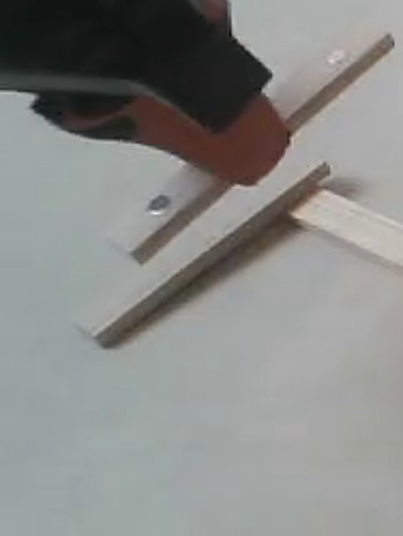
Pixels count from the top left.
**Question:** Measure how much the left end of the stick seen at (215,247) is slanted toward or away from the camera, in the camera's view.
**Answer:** Toward the camera by 6°.

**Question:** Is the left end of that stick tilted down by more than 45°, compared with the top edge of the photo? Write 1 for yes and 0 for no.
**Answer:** 0

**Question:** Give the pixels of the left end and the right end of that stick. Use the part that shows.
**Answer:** (89,336) and (329,167)

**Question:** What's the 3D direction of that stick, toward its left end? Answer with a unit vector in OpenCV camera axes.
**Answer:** [-0.79, 0.61, -0.09]

